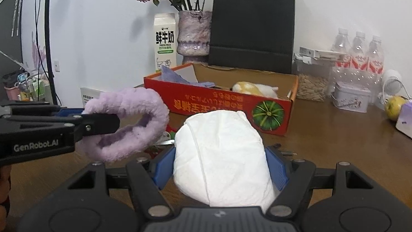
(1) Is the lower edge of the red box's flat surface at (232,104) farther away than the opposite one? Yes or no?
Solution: yes
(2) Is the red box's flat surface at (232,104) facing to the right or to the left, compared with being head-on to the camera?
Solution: left
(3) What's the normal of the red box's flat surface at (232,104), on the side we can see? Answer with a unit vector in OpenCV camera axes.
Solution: x=-0.44, y=0.40, z=-0.80
